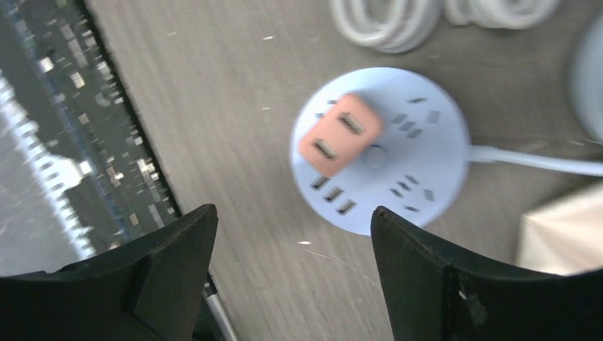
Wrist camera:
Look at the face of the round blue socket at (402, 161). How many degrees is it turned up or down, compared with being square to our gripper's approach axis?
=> 36 degrees up.
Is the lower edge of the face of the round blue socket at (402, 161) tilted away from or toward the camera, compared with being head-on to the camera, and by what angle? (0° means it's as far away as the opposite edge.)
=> 12 degrees away.
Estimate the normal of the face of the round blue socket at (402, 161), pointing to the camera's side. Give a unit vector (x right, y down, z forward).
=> [-0.22, 0.23, -0.95]
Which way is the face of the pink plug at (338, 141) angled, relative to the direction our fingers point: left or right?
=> Left.
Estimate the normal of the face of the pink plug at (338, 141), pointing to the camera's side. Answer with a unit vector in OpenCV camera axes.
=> [-0.16, 0.18, -0.97]
